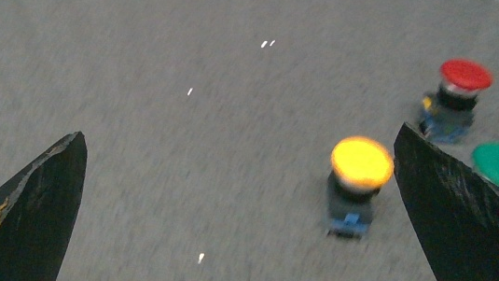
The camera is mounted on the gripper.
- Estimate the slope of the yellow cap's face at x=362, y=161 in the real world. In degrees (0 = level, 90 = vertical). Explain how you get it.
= Normal (right, down, forward): [0.02, -0.58, -0.81]
Up: [0.04, -0.68, -0.73]
Result: 8°.
